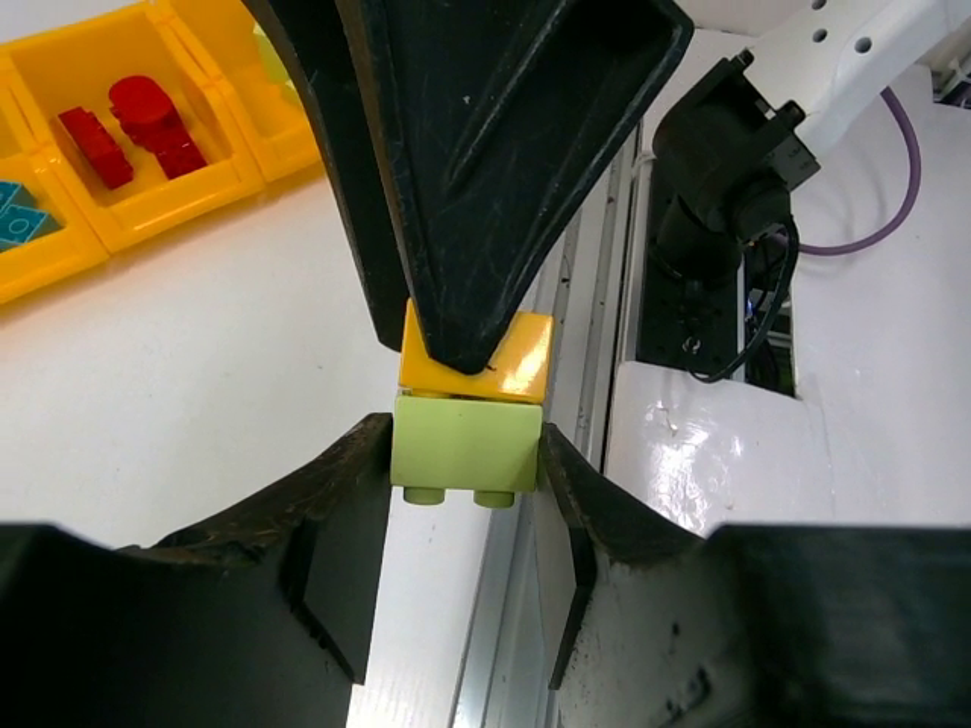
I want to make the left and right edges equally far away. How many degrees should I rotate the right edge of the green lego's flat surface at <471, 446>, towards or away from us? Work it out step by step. Normal (right, down, forward): x=0.14, y=0.05, z=-0.99
Result: Turn it 7 deg towards us
